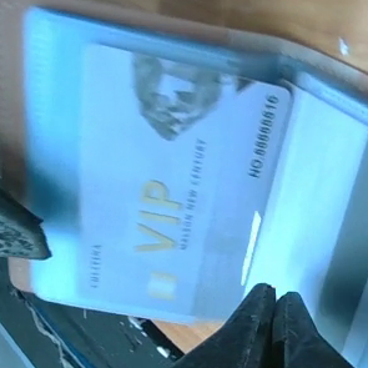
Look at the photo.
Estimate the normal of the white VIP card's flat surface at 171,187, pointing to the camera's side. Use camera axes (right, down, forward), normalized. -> (-0.12, 0.47, -0.87)
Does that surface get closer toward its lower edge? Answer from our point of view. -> no
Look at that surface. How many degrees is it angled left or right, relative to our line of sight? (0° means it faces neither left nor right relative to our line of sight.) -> 9° left
